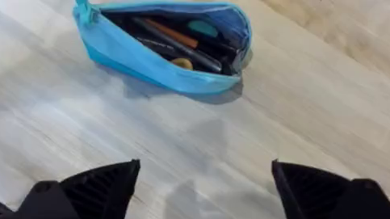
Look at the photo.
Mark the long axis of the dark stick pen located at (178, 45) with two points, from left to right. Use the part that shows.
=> (132, 18) and (221, 70)
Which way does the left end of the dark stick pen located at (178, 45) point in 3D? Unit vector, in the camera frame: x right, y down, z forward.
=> (-0.87, -0.50, 0.07)
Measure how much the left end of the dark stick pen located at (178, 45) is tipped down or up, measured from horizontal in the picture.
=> up by 30 degrees
